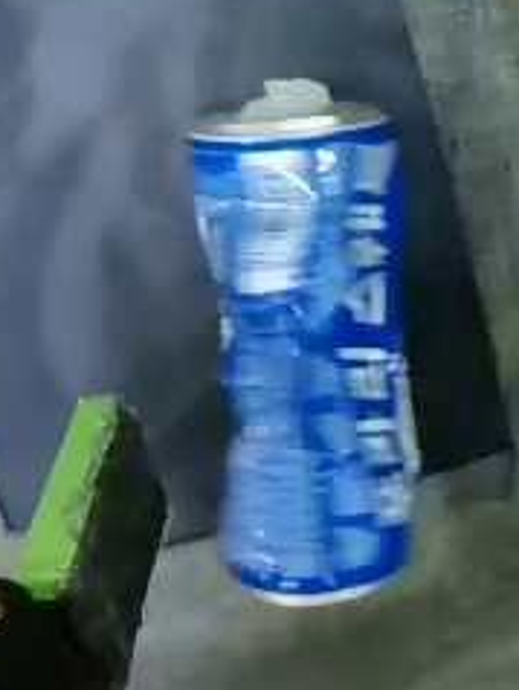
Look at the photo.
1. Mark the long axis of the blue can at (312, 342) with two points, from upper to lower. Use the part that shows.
(298, 82) and (329, 601)
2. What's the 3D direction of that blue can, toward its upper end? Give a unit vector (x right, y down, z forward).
x=-0.07, y=-0.96, z=-0.28
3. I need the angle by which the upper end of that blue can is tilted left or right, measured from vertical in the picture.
4 deg left.
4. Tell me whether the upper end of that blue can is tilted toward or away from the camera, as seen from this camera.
Toward.
